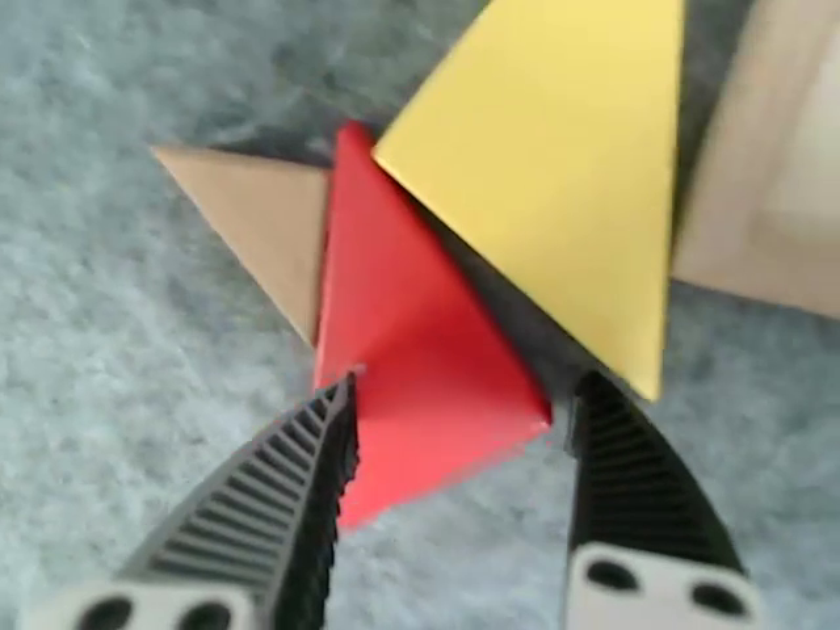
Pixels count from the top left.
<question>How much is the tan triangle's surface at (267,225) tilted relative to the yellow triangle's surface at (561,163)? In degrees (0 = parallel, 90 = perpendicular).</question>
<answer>2°</answer>
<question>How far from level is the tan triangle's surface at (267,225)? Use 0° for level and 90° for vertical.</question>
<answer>3°</answer>
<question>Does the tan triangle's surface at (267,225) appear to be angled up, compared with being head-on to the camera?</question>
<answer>no</answer>
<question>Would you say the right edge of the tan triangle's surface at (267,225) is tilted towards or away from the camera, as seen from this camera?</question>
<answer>towards</answer>
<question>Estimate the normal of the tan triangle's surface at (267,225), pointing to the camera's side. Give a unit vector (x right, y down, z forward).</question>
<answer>[-0.11, 0.37, -0.92]</answer>
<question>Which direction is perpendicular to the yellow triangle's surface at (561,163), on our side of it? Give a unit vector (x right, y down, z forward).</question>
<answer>[-0.15, 0.37, -0.92]</answer>
